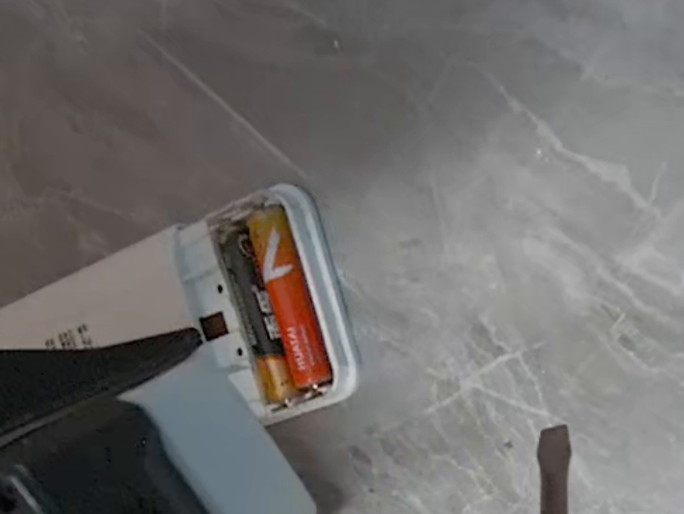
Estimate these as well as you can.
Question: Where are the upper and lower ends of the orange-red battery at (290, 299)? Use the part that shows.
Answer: (262, 207) and (316, 387)

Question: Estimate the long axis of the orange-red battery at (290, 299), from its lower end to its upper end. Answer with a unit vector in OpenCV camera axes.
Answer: [-0.27, -0.91, 0.30]

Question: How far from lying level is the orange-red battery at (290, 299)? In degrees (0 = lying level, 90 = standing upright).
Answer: 7 degrees

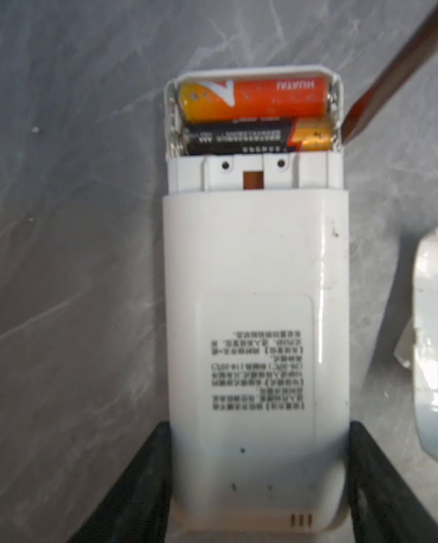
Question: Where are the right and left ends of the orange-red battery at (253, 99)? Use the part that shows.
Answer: (328, 96) and (179, 102)

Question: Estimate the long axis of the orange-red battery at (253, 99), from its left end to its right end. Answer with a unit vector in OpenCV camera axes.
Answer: [0.98, 0.00, -0.20]

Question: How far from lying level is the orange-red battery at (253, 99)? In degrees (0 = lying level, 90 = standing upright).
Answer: 3 degrees

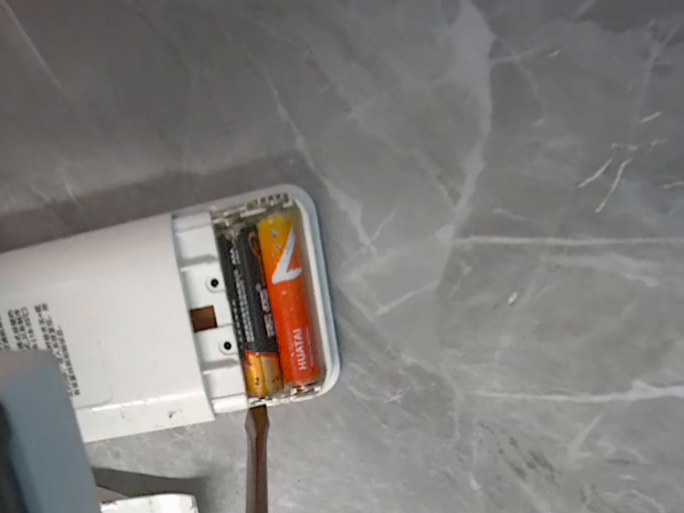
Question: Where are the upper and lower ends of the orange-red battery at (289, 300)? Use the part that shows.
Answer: (273, 210) and (304, 387)

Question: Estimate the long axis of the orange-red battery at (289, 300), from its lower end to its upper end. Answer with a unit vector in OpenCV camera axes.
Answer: [-0.18, -0.98, -0.01]

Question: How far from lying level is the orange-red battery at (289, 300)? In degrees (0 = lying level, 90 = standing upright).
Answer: 0 degrees

